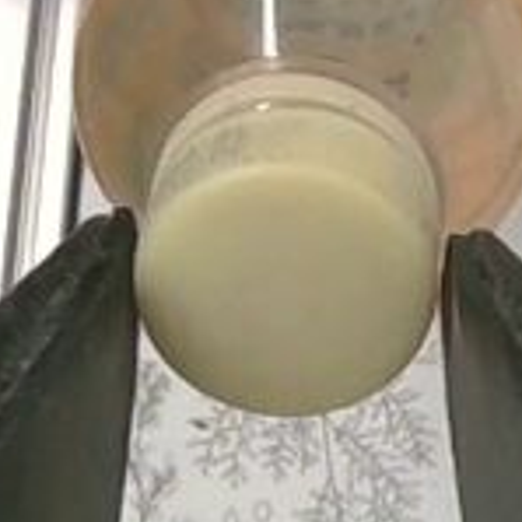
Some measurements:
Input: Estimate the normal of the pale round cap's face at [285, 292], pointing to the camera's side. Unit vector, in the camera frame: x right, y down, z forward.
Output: x=0.01, y=0.53, z=-0.85
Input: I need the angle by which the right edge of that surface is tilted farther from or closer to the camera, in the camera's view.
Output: farther from the camera by 1 deg
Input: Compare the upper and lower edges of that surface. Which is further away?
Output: the lower edge
